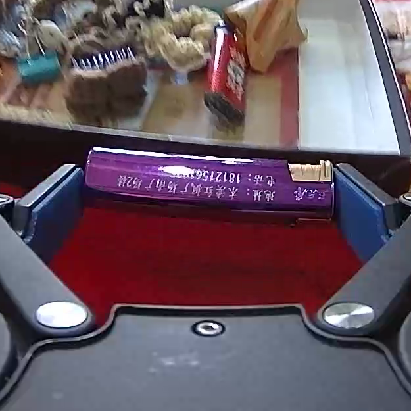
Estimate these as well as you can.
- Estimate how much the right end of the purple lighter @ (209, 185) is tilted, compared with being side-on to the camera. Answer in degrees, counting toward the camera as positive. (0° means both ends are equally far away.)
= 5
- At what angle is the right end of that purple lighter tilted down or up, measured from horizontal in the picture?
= 7 deg down
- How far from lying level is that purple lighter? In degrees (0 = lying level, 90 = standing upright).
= 3 deg
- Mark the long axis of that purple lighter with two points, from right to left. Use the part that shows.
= (333, 198) and (85, 166)
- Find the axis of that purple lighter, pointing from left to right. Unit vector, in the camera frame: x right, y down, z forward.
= [0.99, 0.13, -0.08]
